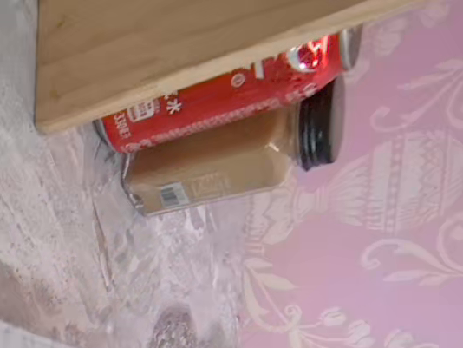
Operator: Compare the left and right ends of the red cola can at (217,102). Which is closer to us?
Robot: The right end.
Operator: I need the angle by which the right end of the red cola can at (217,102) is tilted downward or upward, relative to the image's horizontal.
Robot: Upward by 19°.
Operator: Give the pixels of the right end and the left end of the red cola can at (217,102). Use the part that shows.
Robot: (359,53) and (100,142)
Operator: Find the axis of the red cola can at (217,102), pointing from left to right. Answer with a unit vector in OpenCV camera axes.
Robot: (0.96, -0.13, -0.26)
